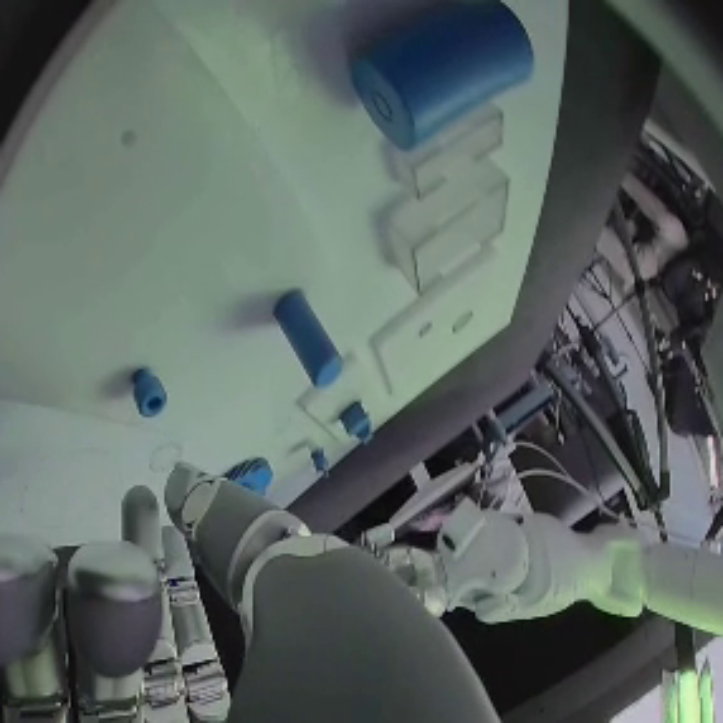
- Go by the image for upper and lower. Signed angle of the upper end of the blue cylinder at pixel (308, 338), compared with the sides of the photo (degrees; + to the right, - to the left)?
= -31
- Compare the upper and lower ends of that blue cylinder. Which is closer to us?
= Lower.
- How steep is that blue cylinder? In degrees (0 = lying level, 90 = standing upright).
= 89°.
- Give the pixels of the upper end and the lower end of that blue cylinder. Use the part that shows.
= (282, 296) and (333, 380)
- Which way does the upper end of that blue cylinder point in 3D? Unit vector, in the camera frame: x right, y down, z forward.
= [-0.54, -0.74, 0.41]
